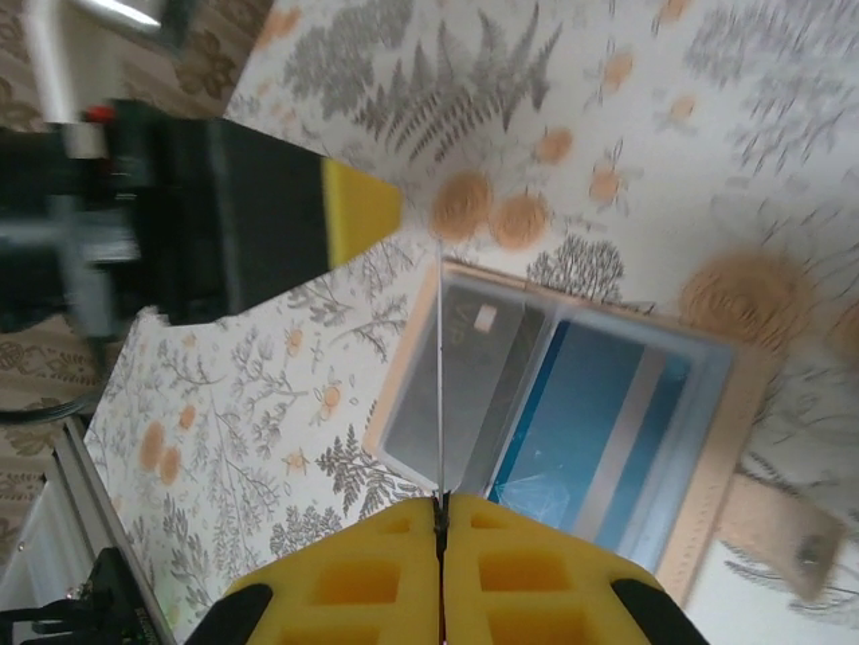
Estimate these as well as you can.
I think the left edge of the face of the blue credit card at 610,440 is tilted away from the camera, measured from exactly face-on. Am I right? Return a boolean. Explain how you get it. Normal (right, down, forward): (-0.59, -0.22, -0.78)
Result: true
